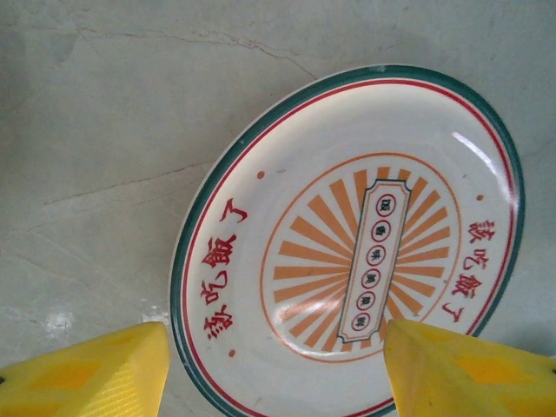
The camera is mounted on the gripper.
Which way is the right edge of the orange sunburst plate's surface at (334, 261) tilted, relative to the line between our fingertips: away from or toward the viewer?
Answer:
away
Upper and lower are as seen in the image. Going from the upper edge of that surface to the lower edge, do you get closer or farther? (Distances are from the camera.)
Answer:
farther
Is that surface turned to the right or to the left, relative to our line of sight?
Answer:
right
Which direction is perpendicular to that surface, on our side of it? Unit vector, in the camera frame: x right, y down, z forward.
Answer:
x=0.33, y=0.30, z=-0.89
